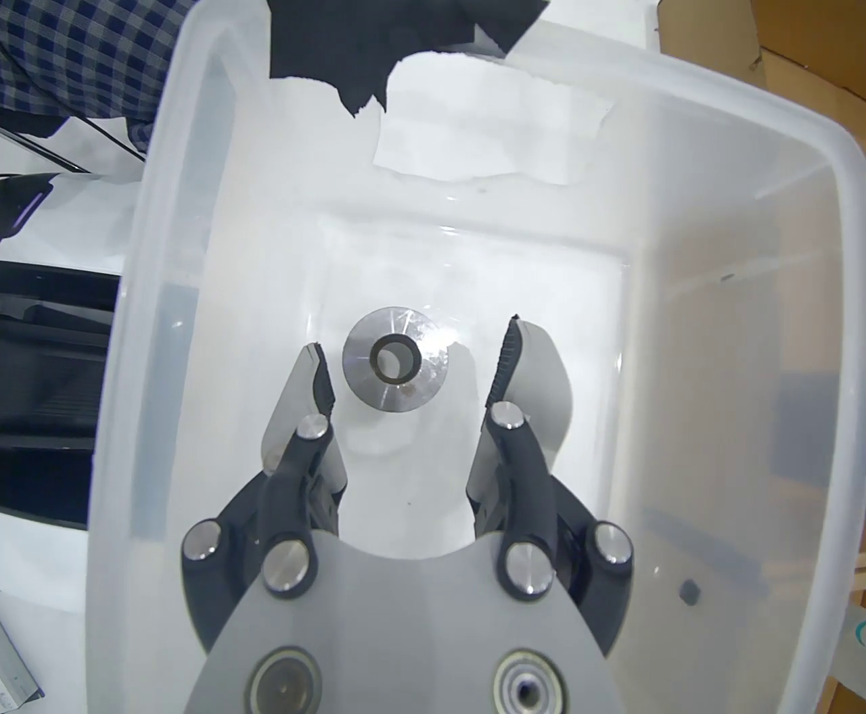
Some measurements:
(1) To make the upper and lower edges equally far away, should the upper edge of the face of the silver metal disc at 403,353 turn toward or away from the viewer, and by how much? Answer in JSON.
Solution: {"turn": "toward", "degrees": 1}
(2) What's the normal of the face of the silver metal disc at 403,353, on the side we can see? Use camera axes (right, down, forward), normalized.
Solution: [0.12, 0.00, -0.99]
